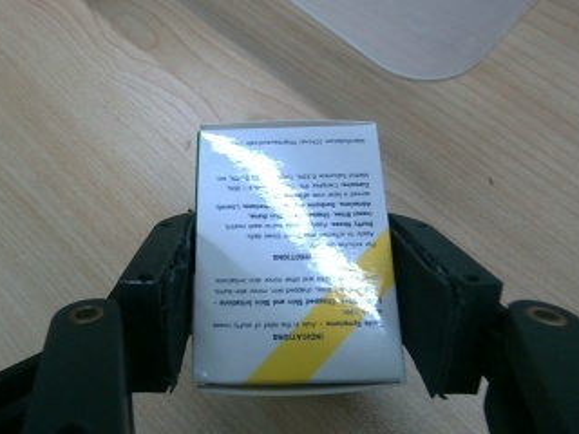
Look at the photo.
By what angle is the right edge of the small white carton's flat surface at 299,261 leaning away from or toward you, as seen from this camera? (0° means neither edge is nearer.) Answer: away by 4°
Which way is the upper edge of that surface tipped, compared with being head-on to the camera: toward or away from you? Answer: away
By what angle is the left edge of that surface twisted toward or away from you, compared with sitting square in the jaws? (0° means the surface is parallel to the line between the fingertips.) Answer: away by 2°
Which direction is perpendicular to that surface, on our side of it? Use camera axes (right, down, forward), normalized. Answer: (0.05, -0.29, -0.96)
